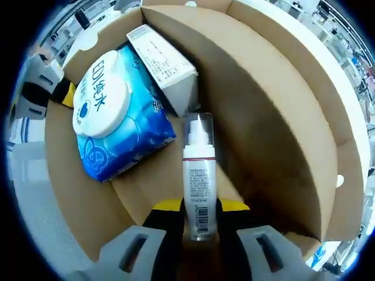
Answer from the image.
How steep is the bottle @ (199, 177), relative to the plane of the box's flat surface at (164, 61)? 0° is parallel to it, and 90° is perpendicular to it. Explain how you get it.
Ends: lower (203, 240); upper (195, 113)
Axis, upper to lower (right, down, forward): x=0.05, y=0.97, z=-0.22
Other normal: x=-0.15, y=-0.12, z=-0.98
Result: 6 degrees
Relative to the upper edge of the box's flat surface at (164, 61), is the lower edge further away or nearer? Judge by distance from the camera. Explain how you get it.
Normal (right, down, forward): x=-0.15, y=-0.12, z=-0.98
Result: nearer
